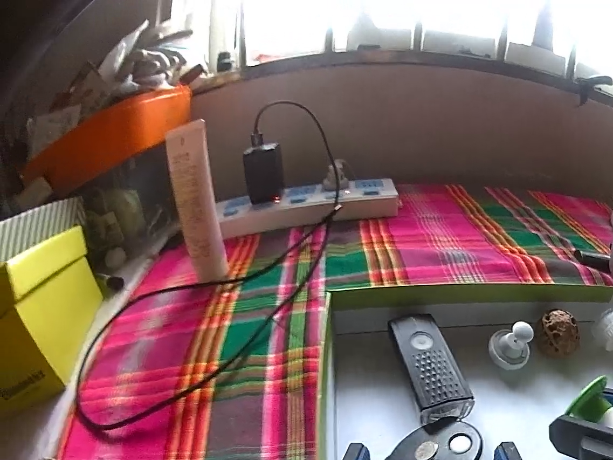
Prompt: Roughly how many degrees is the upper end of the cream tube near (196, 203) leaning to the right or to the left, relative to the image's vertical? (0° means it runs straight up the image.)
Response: To the left by 9 deg.

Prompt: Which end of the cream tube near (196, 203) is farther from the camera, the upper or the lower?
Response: The lower end.

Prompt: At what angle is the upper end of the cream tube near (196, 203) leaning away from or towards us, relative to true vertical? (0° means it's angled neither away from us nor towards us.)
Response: Away from us by 3 deg.

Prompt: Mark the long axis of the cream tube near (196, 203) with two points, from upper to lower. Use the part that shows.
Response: (188, 122) and (213, 282)

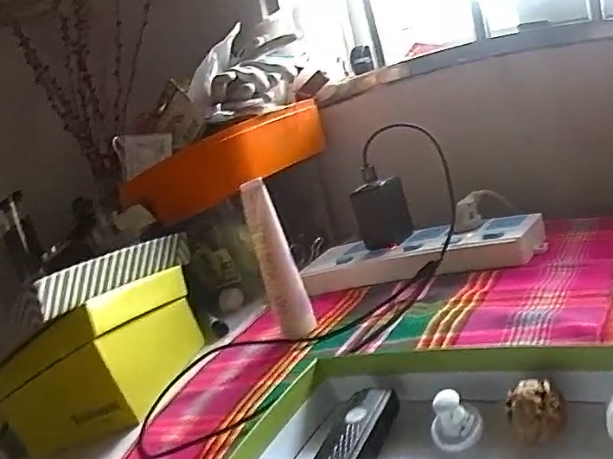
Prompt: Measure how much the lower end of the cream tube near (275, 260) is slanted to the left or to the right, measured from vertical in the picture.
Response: To the right by 18 deg.

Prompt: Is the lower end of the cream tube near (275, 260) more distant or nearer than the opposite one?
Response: More distant.

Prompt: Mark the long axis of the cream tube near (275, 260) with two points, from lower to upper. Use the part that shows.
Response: (303, 339) and (251, 180)

